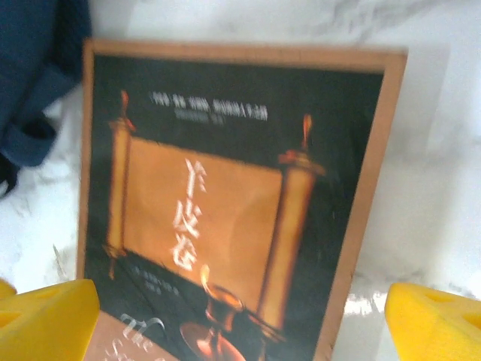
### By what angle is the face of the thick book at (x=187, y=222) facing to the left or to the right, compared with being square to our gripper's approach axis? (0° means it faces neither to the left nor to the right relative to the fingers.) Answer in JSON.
{"direction": "left", "degrees": 27}

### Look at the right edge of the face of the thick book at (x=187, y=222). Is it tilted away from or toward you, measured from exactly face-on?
toward

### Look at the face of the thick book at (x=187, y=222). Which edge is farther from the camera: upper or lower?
the lower edge

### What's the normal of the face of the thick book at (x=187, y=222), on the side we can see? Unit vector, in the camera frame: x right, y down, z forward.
x=-0.45, y=0.10, z=-0.89

